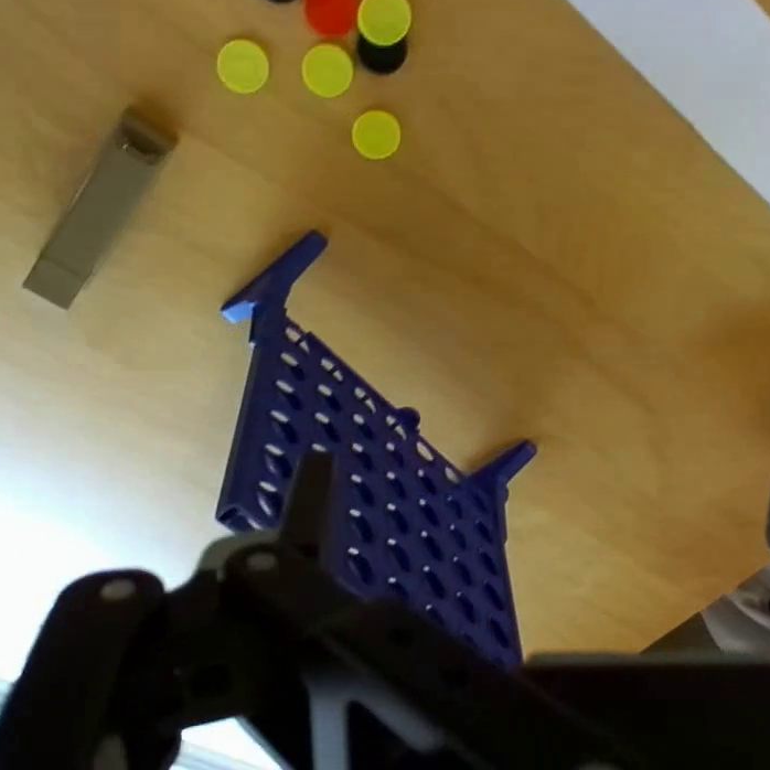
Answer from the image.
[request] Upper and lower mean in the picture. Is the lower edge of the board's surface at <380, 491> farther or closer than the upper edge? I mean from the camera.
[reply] Closer.
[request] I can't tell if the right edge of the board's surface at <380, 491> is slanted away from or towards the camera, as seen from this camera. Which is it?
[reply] Away.
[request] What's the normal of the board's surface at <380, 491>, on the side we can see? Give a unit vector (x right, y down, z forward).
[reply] (0.75, -0.52, -0.41)
